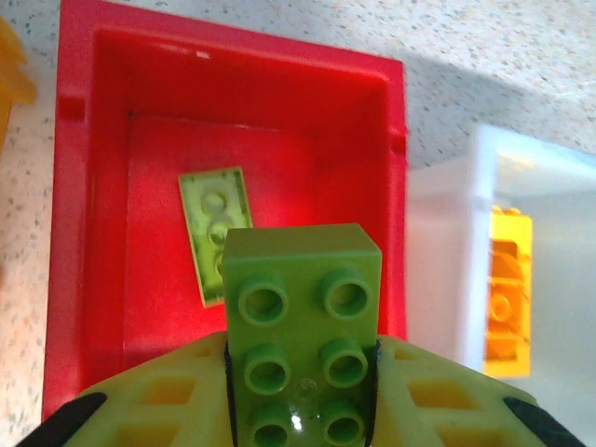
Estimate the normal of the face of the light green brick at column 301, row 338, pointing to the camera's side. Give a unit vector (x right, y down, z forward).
(0.15, 0.25, -0.96)
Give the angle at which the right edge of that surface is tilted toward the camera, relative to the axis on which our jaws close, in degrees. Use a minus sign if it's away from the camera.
-10
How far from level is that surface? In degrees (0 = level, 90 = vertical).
21°
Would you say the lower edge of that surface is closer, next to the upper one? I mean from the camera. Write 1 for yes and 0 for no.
0
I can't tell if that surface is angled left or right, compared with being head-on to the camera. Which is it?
right
